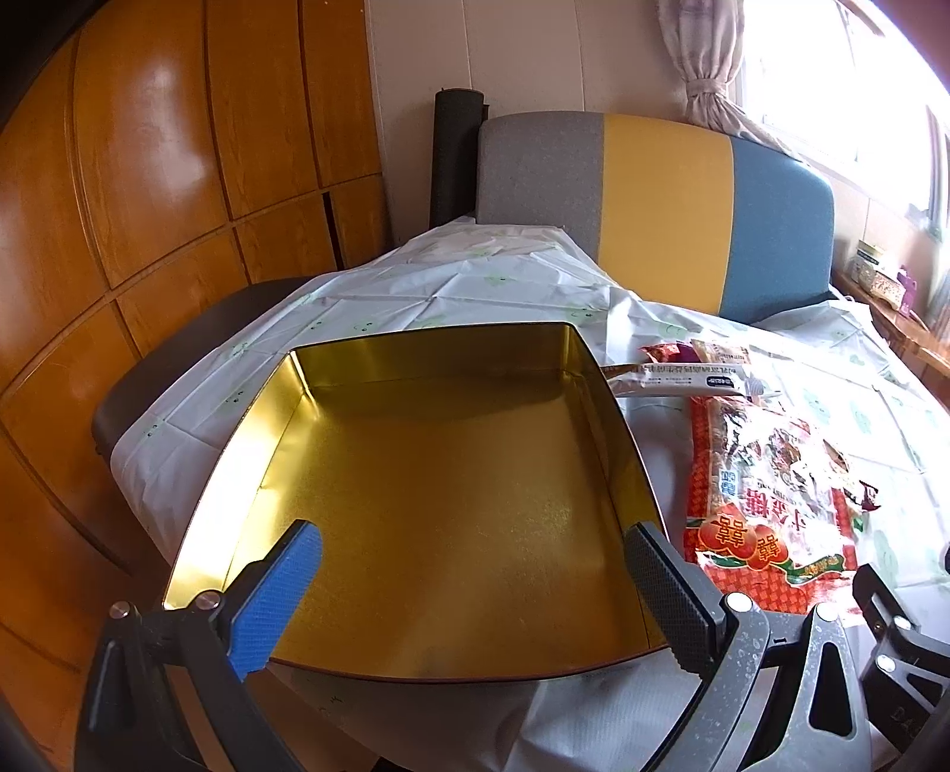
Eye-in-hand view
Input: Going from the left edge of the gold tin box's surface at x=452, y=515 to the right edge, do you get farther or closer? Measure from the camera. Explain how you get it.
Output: Normal (right, down, forward): [-0.08, -0.79, -0.60]
Result: Closer
